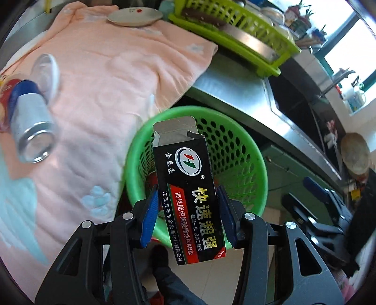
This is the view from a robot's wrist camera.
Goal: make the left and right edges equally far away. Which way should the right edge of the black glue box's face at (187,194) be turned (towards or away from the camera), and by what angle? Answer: turn it away from the camera by 5 degrees
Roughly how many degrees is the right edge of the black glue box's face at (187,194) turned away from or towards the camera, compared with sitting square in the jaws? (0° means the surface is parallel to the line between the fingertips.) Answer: towards by 6 degrees
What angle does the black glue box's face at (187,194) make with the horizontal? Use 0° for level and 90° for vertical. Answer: 27 degrees
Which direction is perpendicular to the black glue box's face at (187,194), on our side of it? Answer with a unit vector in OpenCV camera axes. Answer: (-0.09, -0.24, -0.97)
